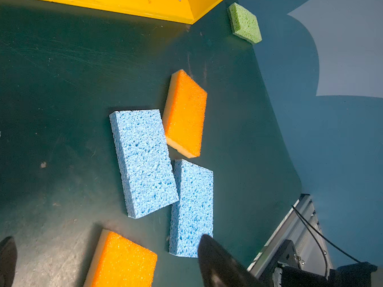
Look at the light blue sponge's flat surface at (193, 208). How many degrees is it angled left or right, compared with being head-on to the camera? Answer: 54° right
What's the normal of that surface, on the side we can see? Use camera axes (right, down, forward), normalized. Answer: [0.80, -0.16, -0.57]
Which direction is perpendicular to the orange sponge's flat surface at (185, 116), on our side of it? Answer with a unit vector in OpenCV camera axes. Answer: [0.78, -0.15, -0.60]
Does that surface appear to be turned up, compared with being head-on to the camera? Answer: yes
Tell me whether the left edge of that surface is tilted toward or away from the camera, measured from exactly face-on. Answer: toward the camera
